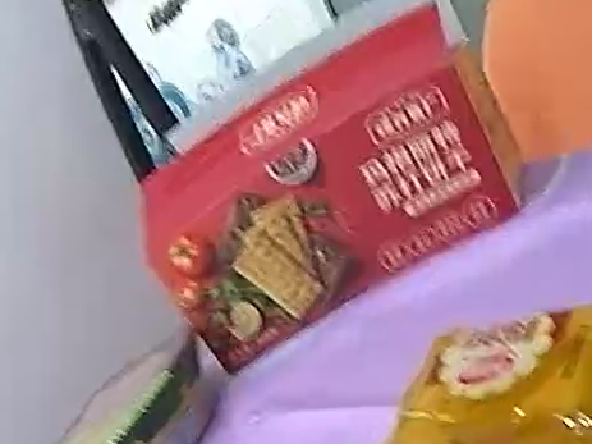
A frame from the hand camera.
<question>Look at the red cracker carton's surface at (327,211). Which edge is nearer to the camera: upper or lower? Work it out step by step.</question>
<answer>Normal (right, down, forward): [-0.21, 0.30, -0.93]
Result: Upper</answer>
